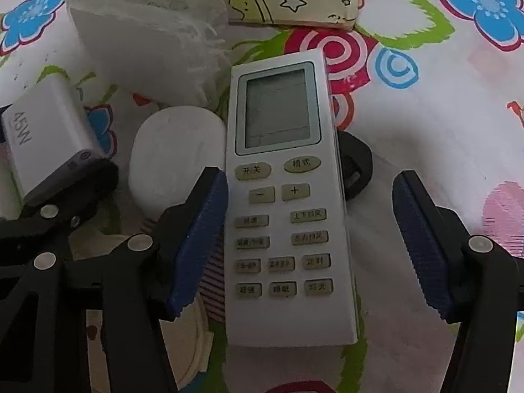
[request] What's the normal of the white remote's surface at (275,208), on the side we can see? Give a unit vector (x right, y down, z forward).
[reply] x=-0.47, y=-0.30, z=-0.83
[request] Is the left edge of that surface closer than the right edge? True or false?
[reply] false
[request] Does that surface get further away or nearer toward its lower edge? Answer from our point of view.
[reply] nearer
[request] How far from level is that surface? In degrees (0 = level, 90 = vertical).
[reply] 21 degrees
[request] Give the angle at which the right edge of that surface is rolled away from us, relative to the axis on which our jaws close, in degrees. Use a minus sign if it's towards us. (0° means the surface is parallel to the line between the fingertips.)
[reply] -21
